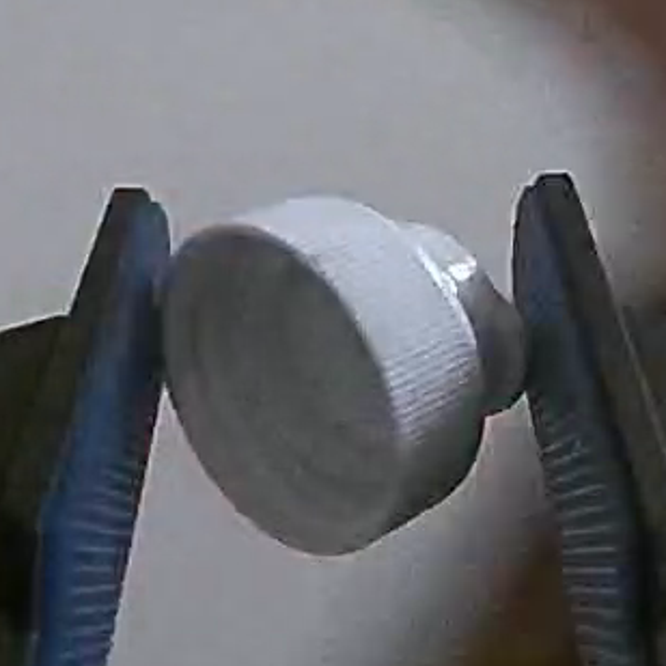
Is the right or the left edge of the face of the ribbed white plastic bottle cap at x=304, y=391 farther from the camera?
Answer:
left
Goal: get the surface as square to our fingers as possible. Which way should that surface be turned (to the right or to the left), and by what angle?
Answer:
turn it right by 38 deg
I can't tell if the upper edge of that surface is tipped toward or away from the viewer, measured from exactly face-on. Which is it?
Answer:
toward
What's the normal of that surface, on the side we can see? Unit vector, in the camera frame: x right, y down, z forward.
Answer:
(-0.59, 0.30, -0.75)
